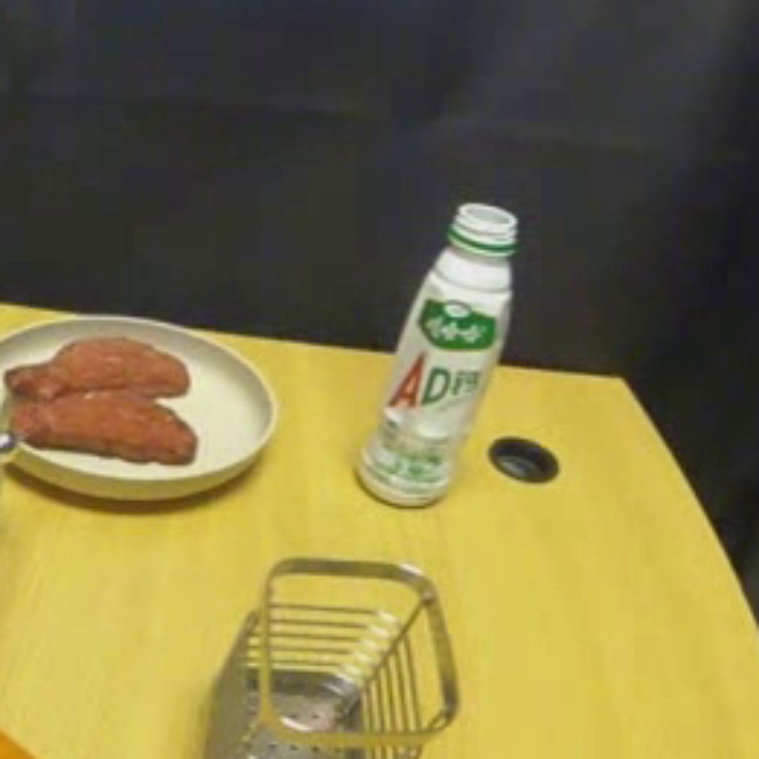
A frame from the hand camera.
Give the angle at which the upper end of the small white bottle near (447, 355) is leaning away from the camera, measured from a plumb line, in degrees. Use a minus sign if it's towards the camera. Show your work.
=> Ends: upper (486, 204); lower (394, 503)
Axis, lower to upper (right, down, forward): [0.25, -0.91, -0.34]
Up: [0.22, -0.86, -0.45]
Result: 7
